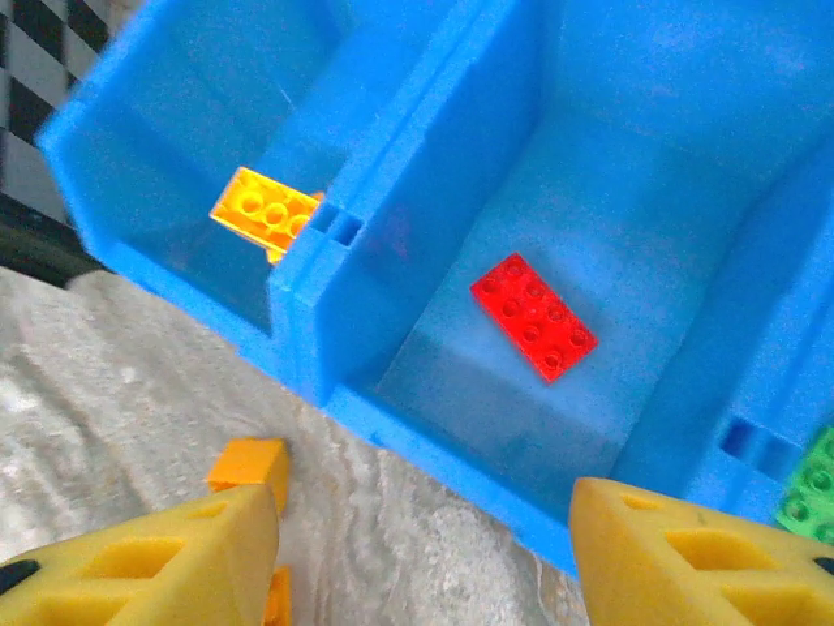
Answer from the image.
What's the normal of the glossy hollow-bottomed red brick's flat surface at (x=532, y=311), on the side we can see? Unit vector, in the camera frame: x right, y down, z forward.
(-0.15, -0.25, -0.96)
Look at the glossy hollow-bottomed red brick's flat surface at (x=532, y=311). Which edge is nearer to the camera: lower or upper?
Lower
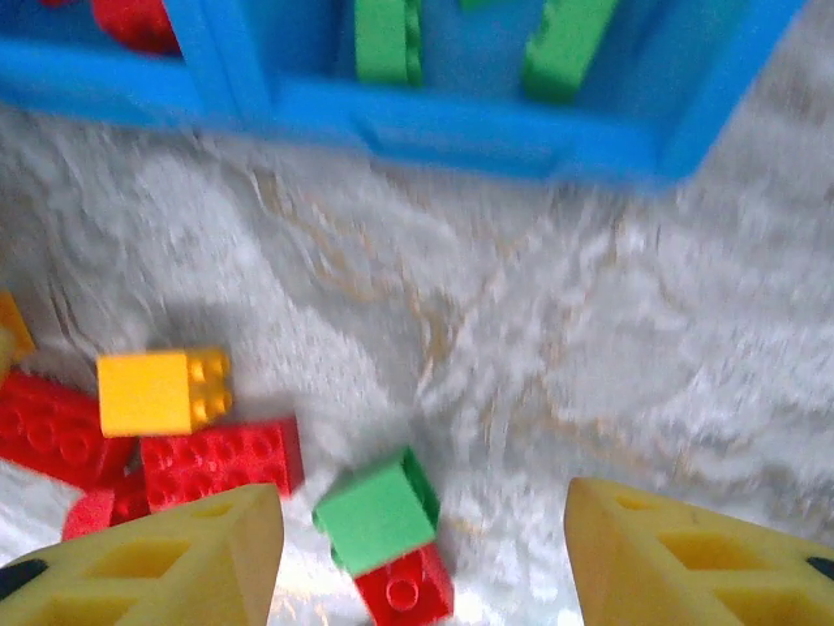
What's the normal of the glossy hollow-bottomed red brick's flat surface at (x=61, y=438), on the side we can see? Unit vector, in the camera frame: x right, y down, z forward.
(-0.12, 0.00, -0.99)
